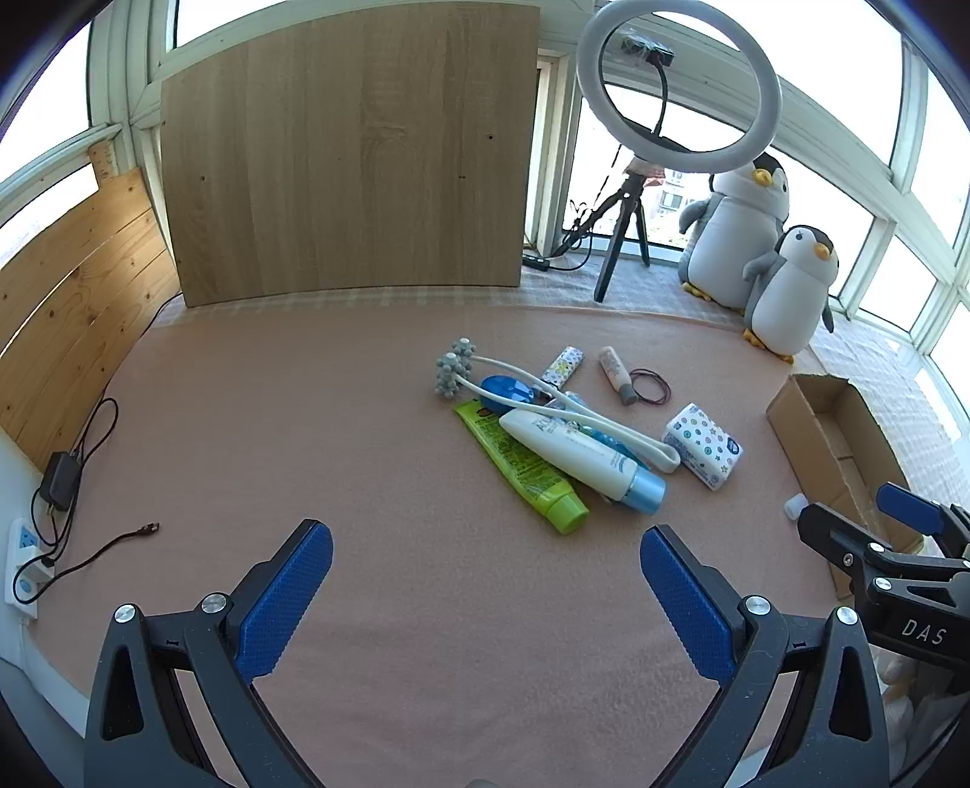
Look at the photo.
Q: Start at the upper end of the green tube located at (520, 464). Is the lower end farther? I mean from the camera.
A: No
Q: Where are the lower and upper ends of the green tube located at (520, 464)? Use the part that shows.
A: (579, 526) and (462, 402)
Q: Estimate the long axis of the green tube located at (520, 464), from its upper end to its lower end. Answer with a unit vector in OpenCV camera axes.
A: x=0.55, y=0.54, z=-0.64
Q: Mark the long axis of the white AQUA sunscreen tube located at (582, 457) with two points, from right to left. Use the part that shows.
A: (661, 502) and (503, 412)
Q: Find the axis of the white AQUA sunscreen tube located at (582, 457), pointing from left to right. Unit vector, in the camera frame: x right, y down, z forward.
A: x=0.81, y=0.45, z=-0.37
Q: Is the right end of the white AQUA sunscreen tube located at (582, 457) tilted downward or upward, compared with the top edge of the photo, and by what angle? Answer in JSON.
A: {"direction": "down", "degrees": 30}
